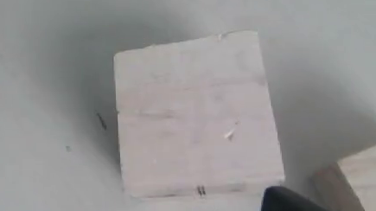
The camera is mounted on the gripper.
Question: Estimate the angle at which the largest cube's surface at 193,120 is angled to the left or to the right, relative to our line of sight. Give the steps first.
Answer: Normal (right, down, forward): x=-0.04, y=-0.32, z=-0.95
Result: To the left by 2 deg

